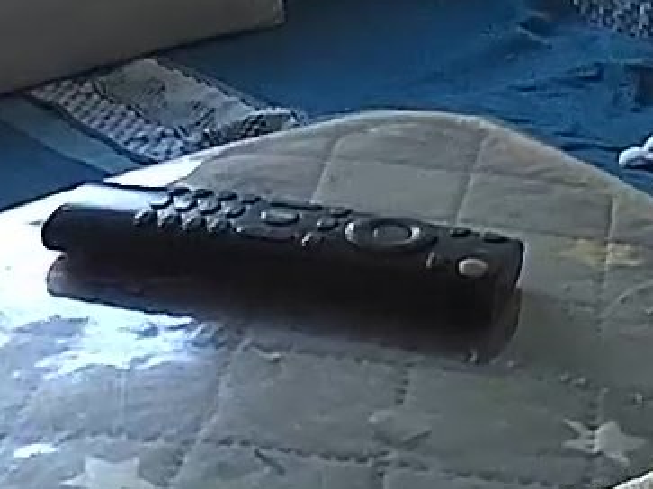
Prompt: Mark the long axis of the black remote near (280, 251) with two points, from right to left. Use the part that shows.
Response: (518, 293) and (41, 219)

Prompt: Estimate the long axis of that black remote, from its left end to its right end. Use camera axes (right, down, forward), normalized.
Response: [0.93, 0.16, -0.33]

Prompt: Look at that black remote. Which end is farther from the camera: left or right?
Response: the left end

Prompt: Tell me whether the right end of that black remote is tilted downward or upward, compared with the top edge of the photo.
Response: downward

